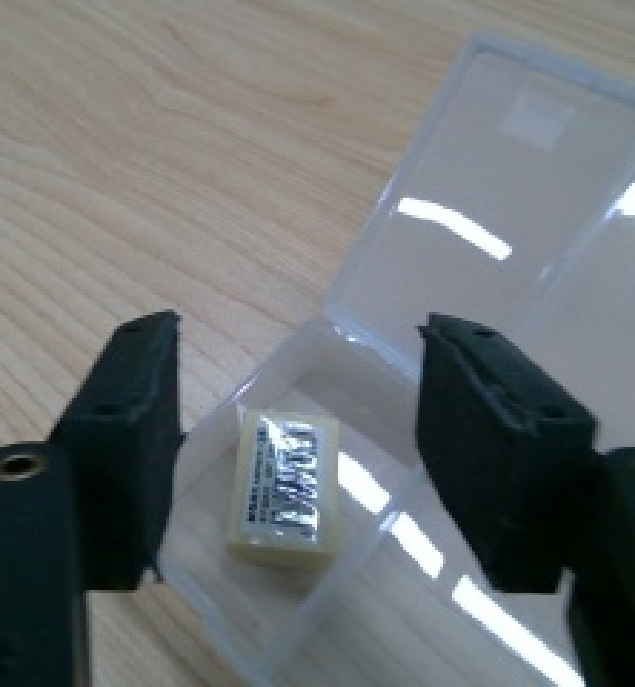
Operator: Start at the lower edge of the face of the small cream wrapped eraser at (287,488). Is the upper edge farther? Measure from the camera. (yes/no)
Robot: Yes
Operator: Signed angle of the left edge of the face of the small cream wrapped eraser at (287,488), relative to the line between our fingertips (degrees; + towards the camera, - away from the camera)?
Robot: -1
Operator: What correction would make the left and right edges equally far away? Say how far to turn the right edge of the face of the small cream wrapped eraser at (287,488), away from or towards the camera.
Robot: Turn it 3 deg towards the camera
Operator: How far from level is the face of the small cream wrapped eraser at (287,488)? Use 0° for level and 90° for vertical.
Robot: 3 deg
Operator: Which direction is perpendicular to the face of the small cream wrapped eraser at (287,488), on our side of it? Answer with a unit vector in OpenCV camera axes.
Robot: (0.07, -0.64, -0.76)
